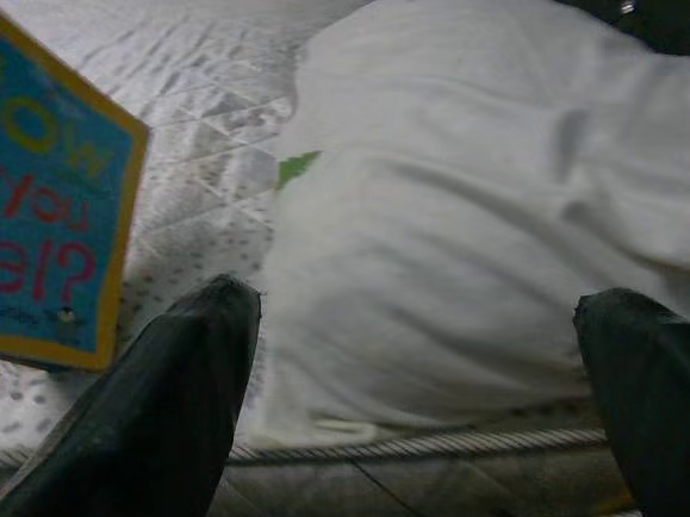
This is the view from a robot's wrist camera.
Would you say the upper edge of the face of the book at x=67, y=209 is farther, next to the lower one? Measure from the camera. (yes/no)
Yes

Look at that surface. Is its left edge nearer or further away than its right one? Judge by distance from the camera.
Nearer

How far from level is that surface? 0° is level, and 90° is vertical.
69°

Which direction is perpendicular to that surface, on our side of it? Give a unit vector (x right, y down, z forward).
x=0.92, y=-0.16, z=-0.36

